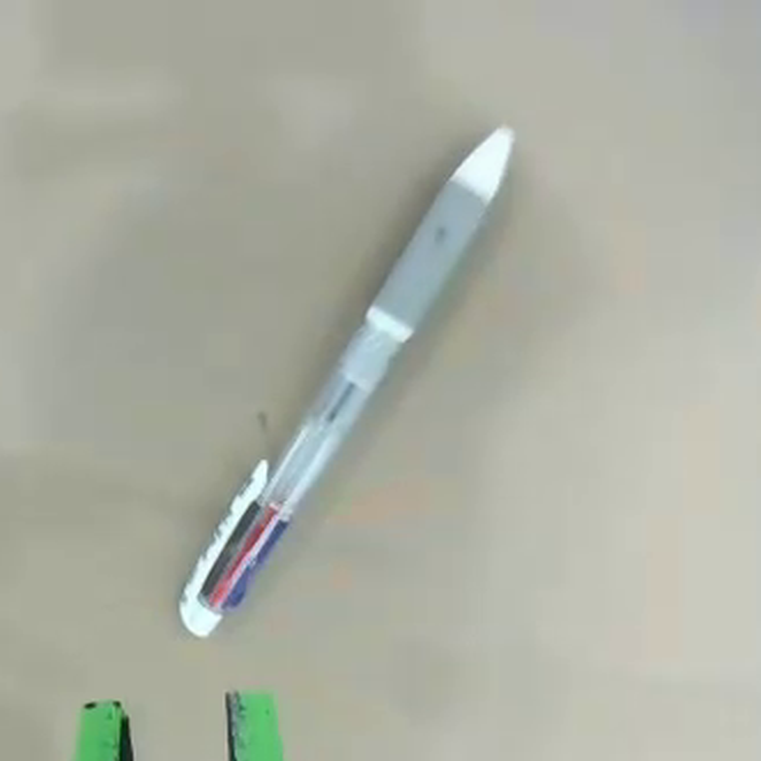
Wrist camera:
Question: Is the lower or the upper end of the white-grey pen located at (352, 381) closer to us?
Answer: Upper

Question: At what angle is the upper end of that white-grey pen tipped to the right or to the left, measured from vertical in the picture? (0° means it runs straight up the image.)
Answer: 33° right

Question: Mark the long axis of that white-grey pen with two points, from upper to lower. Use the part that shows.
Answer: (513, 133) and (187, 628)

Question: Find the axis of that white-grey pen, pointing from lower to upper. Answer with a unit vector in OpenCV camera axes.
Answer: (0.55, -0.82, -0.12)

